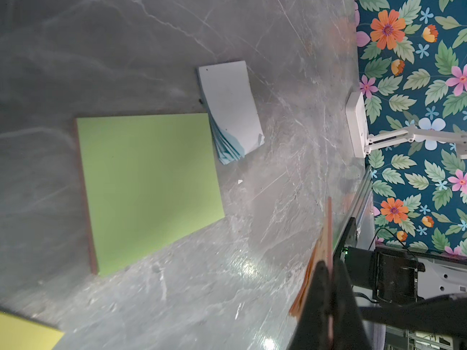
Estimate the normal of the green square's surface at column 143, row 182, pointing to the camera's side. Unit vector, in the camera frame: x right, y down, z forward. x=0.71, y=0.10, z=-0.70
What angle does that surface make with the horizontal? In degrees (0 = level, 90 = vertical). 2 degrees
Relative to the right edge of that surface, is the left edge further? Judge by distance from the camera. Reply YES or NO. NO
